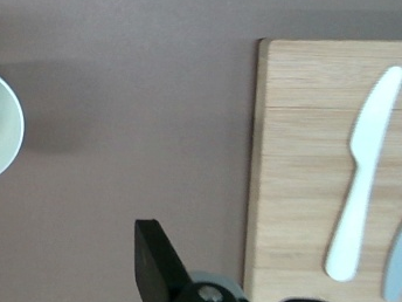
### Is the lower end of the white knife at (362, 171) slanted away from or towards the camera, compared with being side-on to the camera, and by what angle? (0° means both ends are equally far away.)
10 degrees away from the camera.

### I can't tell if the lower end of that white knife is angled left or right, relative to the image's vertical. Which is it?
Left.

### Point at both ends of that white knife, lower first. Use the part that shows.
(340, 282) and (384, 64)

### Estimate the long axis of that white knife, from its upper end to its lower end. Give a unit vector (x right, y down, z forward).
(-0.19, 0.96, 0.20)

